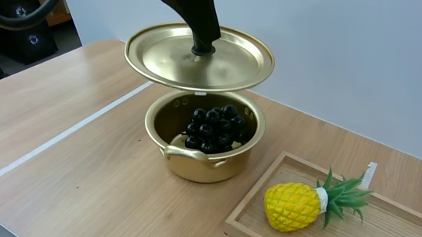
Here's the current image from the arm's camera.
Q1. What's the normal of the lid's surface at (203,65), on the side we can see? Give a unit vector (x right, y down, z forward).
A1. x=0.07, y=-0.77, z=-0.64

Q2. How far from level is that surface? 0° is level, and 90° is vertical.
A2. 5°.

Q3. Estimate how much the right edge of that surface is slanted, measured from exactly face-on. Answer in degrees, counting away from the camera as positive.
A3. 7

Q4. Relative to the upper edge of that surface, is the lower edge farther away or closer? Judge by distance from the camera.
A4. Closer.

